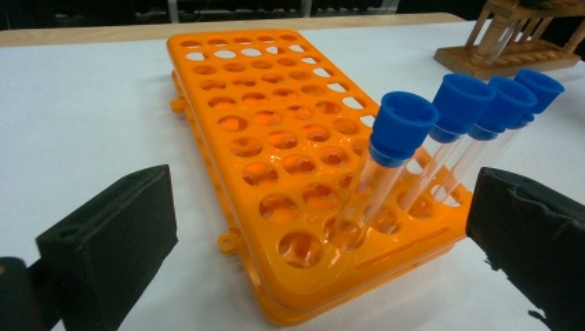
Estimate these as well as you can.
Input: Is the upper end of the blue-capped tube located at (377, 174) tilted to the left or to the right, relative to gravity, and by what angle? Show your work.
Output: Ends: upper (414, 95); lower (342, 249)
Axis, lower to upper (right, down, forward): x=0.07, y=-0.64, z=-0.77
Up: x=0.12, y=-0.70, z=-0.70
Result: 0 degrees
